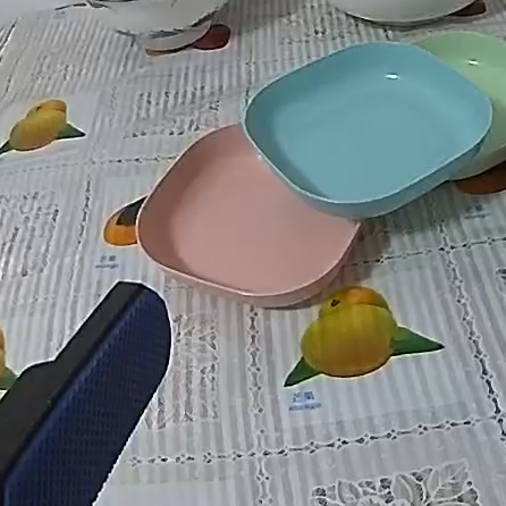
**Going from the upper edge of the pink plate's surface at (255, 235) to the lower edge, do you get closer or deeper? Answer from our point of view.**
Closer

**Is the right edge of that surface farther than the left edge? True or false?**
False

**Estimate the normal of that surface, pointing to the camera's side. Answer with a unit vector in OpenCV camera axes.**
x=-0.30, y=-0.56, z=-0.77

